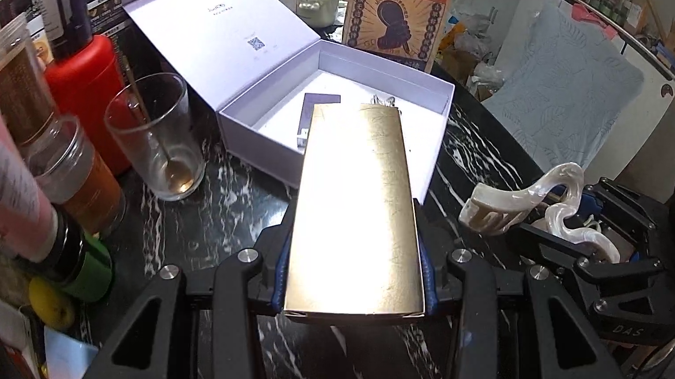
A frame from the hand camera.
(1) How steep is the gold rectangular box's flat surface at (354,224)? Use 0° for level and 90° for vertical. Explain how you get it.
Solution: Normal (right, down, forward): x=-0.01, y=-0.54, z=-0.84
Up: x=0.09, y=-0.56, z=-0.82
Result: 6°
